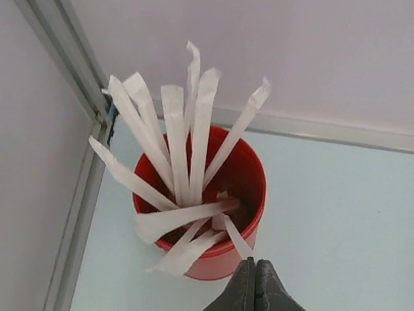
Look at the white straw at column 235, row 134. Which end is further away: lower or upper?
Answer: Lower
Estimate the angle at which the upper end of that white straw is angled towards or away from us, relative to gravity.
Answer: 16° away
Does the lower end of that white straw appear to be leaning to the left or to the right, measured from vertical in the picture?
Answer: Left
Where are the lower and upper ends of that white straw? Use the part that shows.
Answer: column 202, row 186 and column 269, row 80
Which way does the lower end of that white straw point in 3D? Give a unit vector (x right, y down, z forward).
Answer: [-0.36, 0.61, 0.71]
